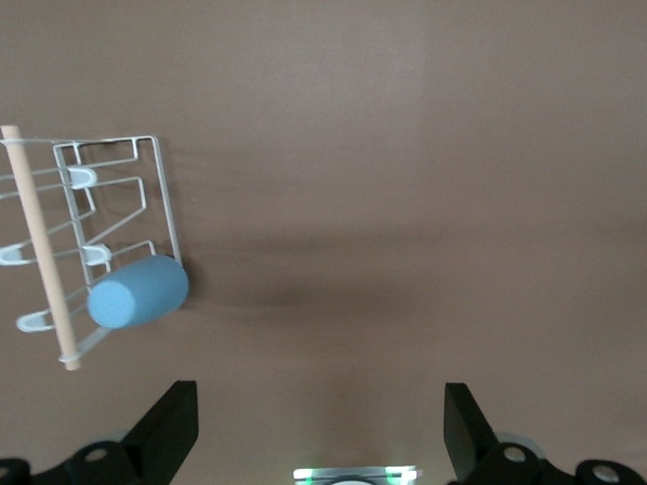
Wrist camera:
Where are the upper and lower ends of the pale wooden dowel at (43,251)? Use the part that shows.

(9,125) and (75,369)

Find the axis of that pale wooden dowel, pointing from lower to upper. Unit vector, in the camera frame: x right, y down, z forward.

(-0.13, -0.97, -0.21)

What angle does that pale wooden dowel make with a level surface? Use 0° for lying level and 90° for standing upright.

3 degrees.

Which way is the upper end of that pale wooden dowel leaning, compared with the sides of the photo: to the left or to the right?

Left.

